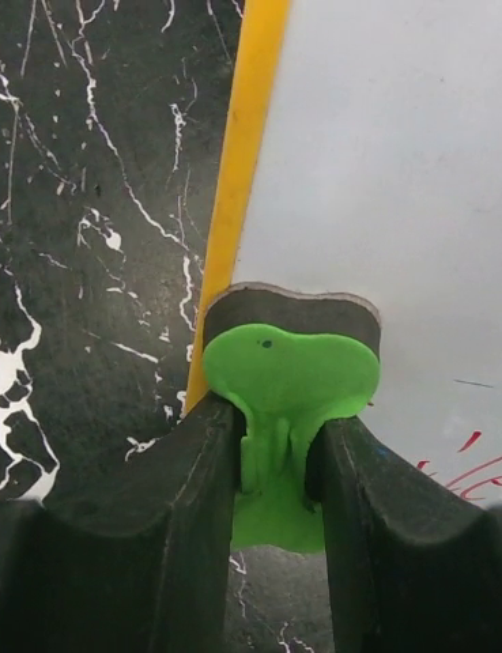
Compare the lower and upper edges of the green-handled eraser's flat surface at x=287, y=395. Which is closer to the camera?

Upper

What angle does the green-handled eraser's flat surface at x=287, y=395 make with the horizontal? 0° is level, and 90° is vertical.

34°

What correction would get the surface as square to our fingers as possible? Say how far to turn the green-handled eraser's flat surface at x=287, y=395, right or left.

0°

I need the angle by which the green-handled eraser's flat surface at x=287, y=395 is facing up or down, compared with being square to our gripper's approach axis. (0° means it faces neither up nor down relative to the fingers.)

21° up

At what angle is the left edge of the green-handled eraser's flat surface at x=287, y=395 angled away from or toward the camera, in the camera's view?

0°

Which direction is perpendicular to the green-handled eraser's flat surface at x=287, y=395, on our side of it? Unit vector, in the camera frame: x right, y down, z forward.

[-0.06, 0.49, -0.87]

